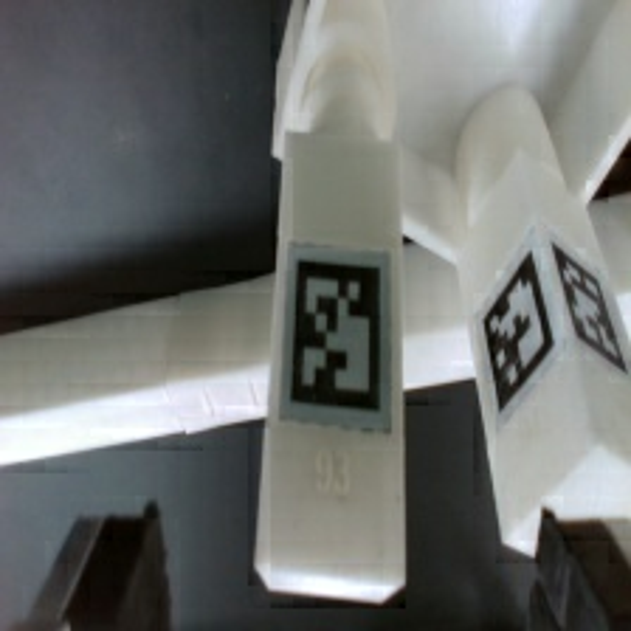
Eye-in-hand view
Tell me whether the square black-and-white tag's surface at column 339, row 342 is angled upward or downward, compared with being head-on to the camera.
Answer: up
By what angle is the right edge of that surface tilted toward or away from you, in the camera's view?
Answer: away by 3°
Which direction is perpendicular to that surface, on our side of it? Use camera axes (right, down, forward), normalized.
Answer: (0.00, -0.38, -0.93)
